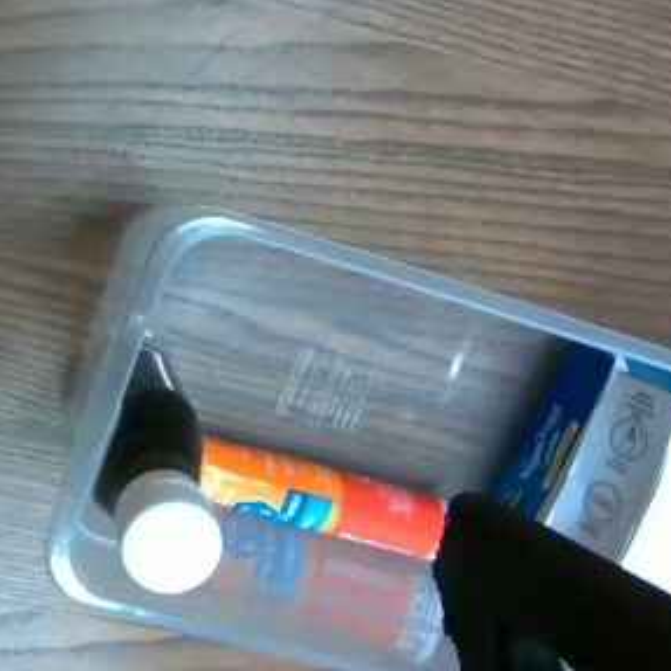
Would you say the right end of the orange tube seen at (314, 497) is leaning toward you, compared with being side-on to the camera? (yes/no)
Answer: no
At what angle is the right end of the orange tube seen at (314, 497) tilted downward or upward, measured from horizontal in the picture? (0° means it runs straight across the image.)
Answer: 15° downward
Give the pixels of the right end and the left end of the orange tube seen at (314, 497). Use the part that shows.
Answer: (442, 531) and (197, 467)
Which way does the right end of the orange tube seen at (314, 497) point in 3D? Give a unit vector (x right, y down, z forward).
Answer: [0.86, 0.25, 0.44]
